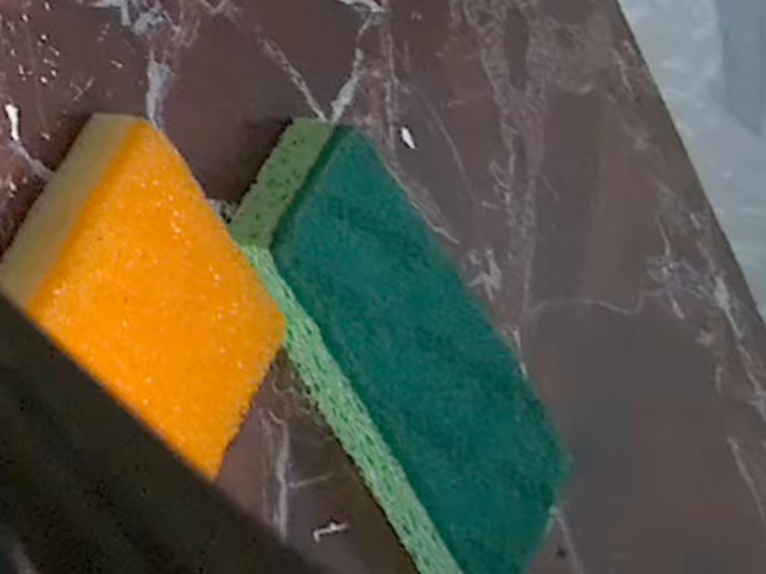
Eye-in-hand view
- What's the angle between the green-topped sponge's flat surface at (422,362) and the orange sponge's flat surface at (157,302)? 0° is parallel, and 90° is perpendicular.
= 2 degrees.
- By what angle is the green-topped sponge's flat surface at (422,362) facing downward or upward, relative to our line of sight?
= 0 degrees.
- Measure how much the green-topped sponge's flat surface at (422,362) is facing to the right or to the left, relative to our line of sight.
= 60 degrees right.
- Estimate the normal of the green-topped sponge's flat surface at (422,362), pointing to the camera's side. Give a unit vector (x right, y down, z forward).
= [0.86, -0.03, -0.51]
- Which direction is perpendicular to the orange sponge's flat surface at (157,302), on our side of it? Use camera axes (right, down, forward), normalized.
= [0.87, -0.05, -0.49]
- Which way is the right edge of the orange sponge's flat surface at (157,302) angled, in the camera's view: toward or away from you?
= Away.
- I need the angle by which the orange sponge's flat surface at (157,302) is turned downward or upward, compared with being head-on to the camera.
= 0 degrees.
